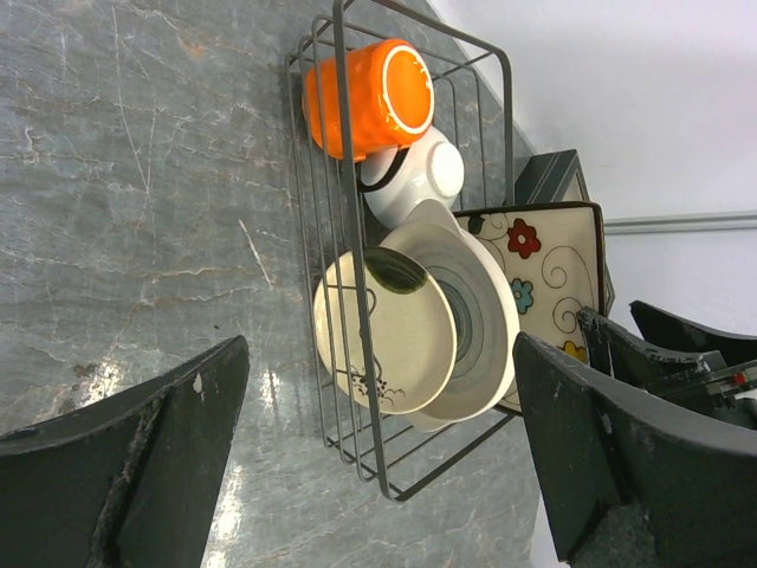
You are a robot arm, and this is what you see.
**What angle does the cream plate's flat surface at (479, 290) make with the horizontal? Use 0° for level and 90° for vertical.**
84 deg

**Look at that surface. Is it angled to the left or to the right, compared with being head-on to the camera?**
to the left

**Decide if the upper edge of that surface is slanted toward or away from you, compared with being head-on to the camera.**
toward me

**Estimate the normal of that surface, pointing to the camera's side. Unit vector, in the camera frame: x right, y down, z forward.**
[-0.75, 0.15, -0.64]

